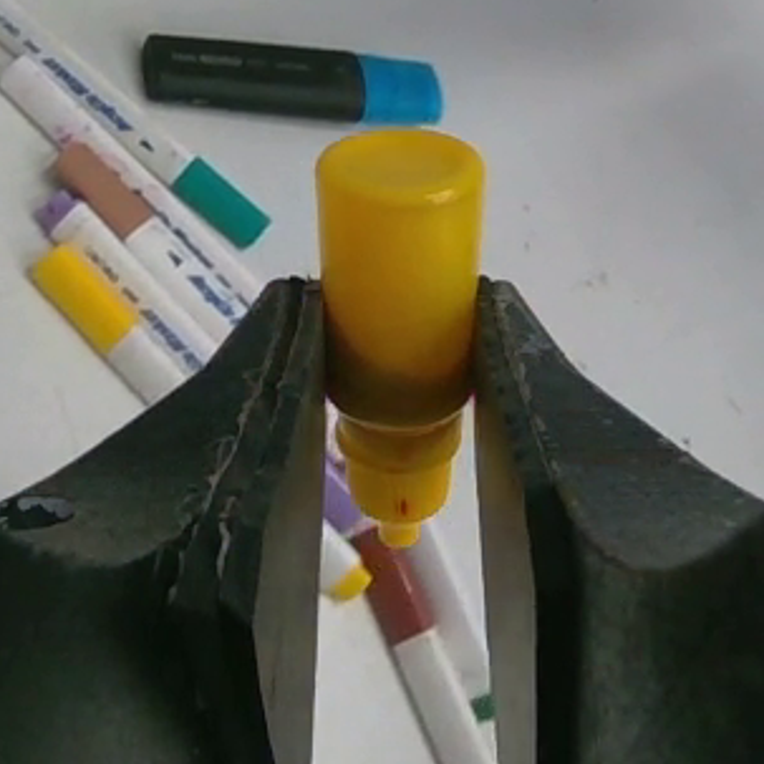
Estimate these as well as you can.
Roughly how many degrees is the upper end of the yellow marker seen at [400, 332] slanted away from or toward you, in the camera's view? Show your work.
Ends: upper [399, 129]; lower [400, 545]
Axis, lower to upper (right, down, forward): [-0.01, -0.76, -0.65]
Result: Toward me by 40 degrees
